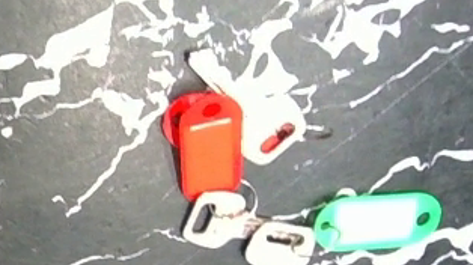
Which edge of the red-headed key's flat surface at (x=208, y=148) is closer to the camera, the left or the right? left
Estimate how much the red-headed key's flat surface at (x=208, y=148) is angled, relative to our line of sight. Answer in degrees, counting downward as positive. 30
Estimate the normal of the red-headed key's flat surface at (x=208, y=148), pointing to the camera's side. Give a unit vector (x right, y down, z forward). (0.33, 0.46, -0.83)
